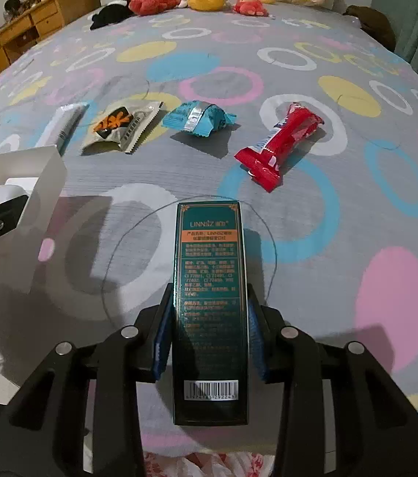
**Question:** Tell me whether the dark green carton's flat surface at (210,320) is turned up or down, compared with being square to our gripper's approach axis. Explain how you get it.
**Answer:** Normal (right, down, forward): (0.01, -0.42, -0.91)
Fingers: (0.01, -0.27, 0.96)
Result: Up.

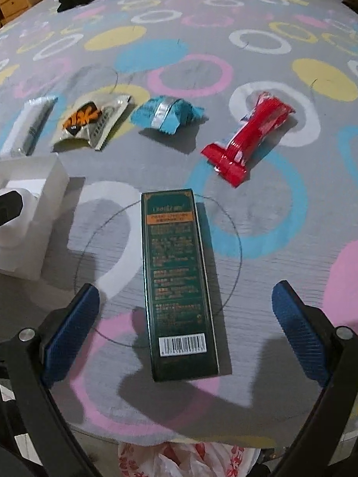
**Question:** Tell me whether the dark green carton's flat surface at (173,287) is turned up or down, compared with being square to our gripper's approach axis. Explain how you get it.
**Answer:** Normal (right, down, forward): (-0.03, -0.39, -0.92)
Fingers: (0.03, -0.32, 0.95)
Result: Up.

